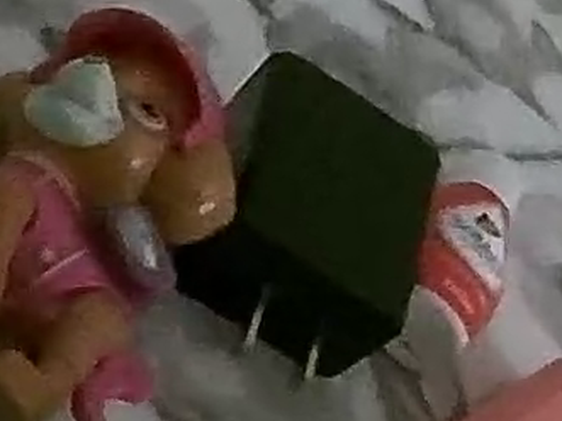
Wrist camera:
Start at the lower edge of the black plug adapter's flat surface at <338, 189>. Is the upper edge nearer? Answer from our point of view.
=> no
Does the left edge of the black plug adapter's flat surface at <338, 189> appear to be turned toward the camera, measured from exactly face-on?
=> yes
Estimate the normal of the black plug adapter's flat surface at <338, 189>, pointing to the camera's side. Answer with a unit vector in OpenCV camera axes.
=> [0.52, -0.48, -0.70]
